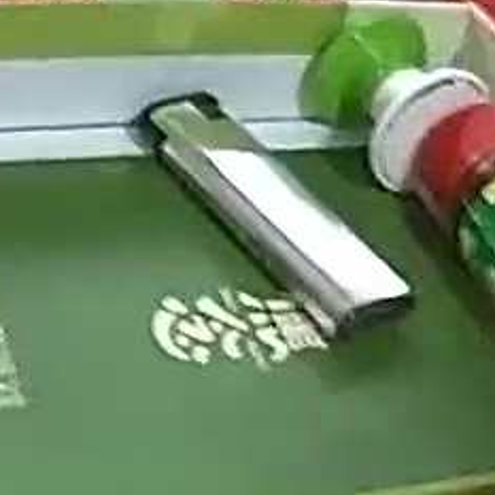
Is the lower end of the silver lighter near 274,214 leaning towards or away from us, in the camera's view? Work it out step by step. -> Ends: lower 389,332; upper 156,99
Axis, upper to lower (right, down, forward): x=0.59, y=0.61, z=-0.53
Result: towards
